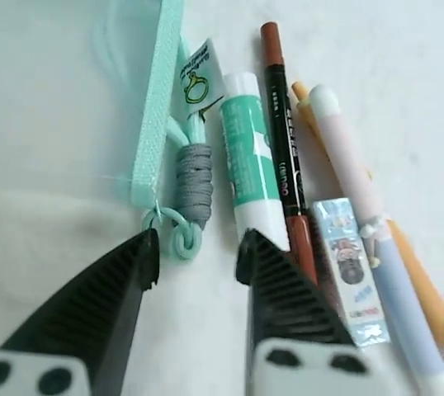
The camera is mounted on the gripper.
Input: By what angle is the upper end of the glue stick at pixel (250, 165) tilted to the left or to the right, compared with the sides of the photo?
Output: left by 10°
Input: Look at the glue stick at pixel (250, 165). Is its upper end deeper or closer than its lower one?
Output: deeper
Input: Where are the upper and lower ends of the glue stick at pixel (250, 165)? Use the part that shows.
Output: (234, 73) and (266, 254)
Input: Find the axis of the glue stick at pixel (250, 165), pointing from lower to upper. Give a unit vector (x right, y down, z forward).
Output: [-0.15, -0.97, 0.20]
